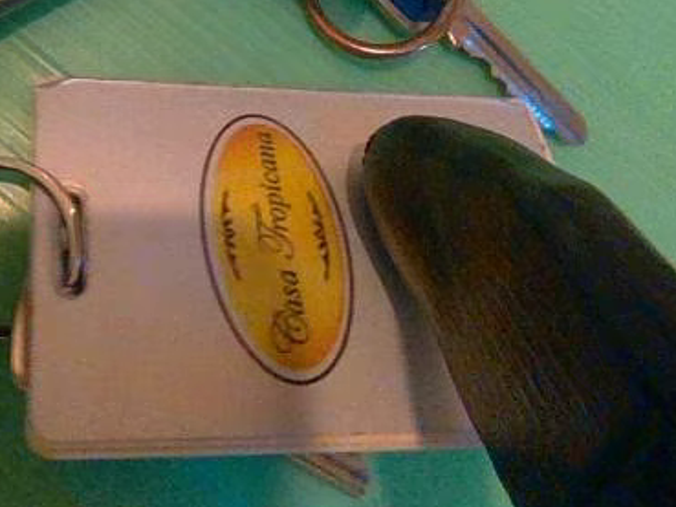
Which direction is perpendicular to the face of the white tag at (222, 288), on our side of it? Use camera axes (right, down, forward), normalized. [0.49, -0.23, -0.84]
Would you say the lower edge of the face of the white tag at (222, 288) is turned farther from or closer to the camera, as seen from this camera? Closer to the camera
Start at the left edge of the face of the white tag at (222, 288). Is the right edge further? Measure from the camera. Yep
